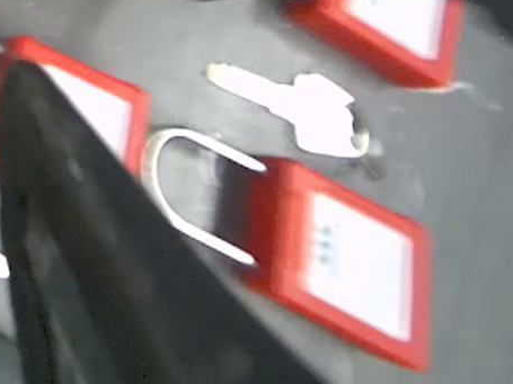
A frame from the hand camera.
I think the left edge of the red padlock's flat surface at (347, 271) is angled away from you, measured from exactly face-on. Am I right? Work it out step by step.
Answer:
Normal (right, down, forward): (0.55, 0.02, -0.83)
Result: No.
